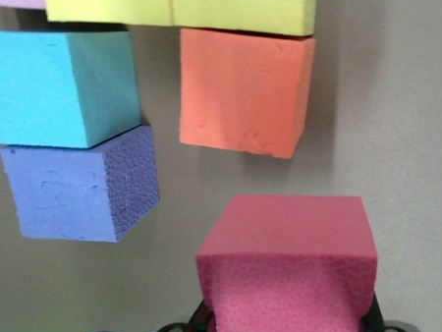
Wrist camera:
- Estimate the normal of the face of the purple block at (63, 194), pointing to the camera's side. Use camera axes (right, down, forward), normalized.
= x=-0.29, y=0.35, z=-0.89
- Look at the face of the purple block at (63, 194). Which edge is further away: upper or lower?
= Lower.
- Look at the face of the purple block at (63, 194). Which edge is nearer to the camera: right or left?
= Right.
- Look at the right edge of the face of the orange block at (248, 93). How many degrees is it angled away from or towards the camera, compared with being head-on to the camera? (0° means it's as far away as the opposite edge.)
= Towards by 16°.
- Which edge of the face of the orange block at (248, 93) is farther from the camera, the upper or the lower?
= Lower.
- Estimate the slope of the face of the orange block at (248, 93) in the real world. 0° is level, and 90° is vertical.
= 2°.
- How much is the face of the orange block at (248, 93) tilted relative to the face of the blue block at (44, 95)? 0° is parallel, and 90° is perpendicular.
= 4°.
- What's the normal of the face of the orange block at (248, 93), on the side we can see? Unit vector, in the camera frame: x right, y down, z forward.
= x=-0.33, y=0.34, z=-0.88
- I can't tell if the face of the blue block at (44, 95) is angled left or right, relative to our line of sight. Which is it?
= Left.
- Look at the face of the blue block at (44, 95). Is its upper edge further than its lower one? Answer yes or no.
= No.
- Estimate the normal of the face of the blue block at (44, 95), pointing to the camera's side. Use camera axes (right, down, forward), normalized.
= x=-0.28, y=0.33, z=-0.90
